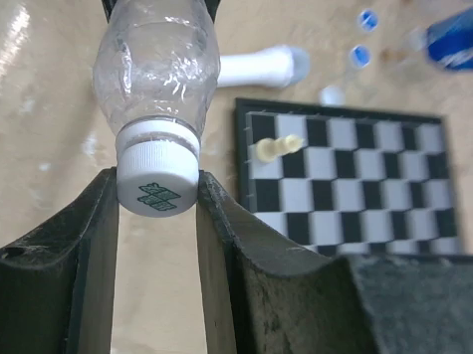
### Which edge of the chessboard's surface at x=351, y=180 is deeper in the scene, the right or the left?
Right

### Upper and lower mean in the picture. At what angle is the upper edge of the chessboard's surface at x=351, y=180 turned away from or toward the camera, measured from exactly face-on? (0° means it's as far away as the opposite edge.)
8° away

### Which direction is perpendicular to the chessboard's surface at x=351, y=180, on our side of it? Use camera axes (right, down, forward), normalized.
(0.48, -0.09, -0.87)

